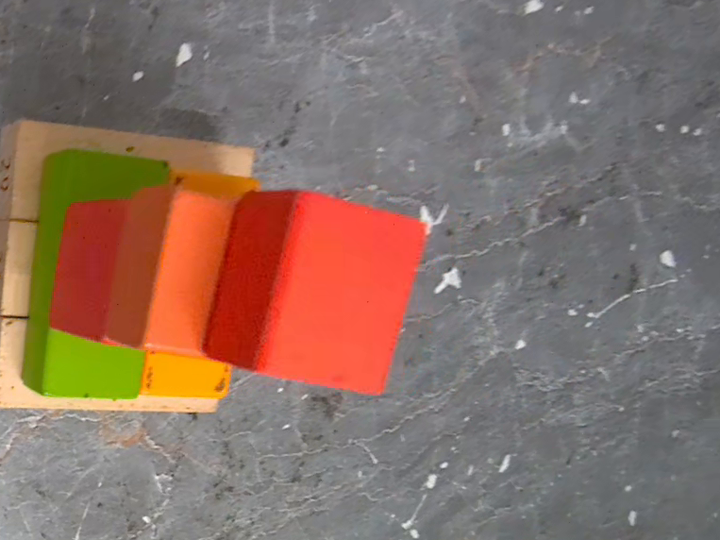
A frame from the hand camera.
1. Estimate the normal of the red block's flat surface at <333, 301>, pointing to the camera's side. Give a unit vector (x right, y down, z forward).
(0.74, 0.11, -0.66)
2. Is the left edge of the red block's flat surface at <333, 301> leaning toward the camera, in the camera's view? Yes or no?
yes
